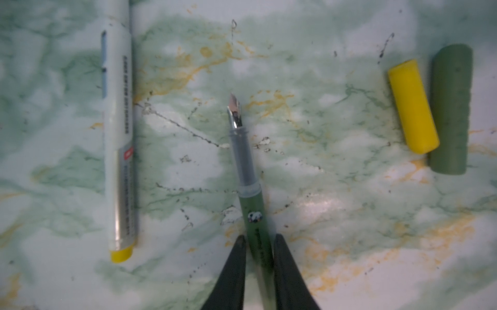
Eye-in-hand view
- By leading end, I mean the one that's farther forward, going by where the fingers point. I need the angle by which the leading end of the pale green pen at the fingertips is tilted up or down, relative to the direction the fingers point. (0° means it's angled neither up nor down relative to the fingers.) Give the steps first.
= Ends: upper (230, 93); lower (272, 309)
Axis, lower to upper (right, down, forward): (-0.20, -0.97, -0.12)
Fingers: (0.04, -0.50, 0.86)
Result: 68° up.
